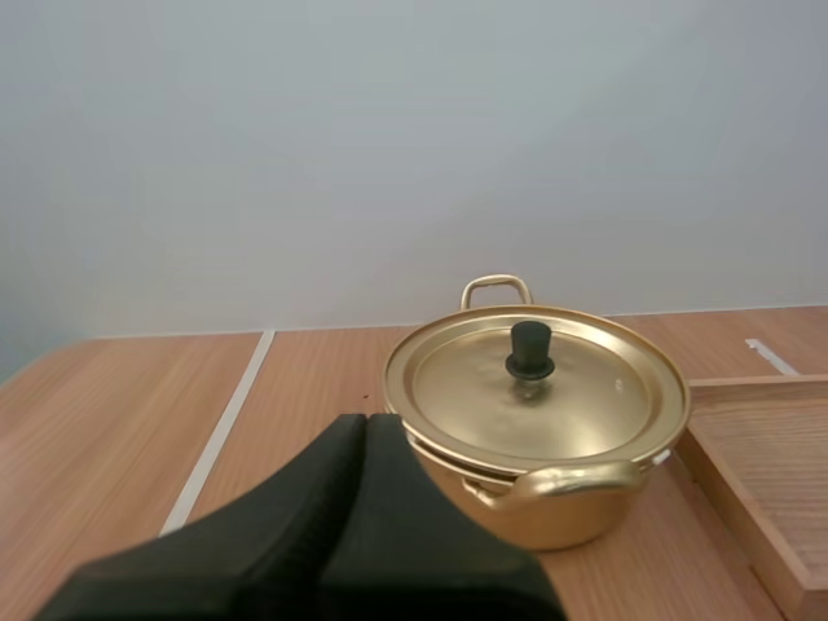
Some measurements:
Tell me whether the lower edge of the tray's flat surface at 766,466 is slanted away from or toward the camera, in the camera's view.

Toward

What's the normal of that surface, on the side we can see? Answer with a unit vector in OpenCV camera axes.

x=-0.05, y=-0.89, z=-0.44

